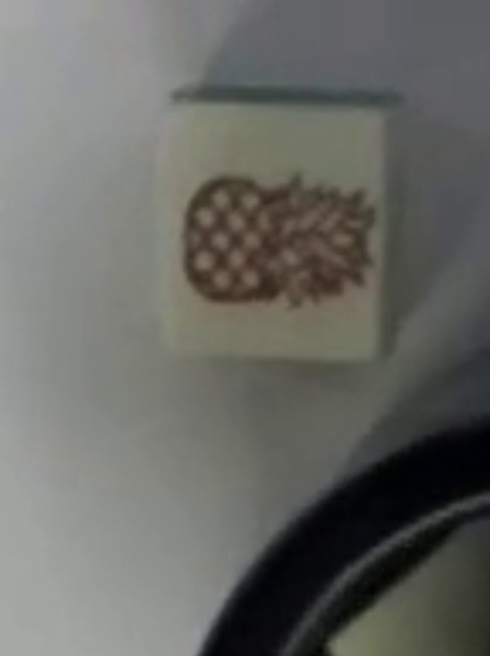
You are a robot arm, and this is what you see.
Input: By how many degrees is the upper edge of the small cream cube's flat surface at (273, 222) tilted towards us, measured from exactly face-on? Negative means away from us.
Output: 7
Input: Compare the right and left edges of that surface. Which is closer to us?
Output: the right edge
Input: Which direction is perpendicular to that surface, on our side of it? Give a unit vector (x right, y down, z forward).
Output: [-0.19, 0.16, -0.97]
